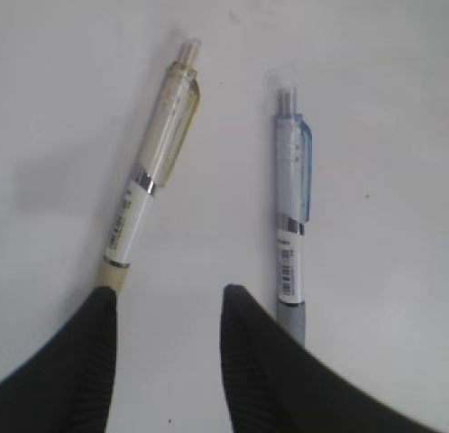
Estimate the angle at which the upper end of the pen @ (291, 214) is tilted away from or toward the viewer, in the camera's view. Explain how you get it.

Ends: upper (295, 87); lower (288, 342)
Axis, lower to upper (right, down, forward): (0.00, -0.97, -0.22)
Result: 13° toward

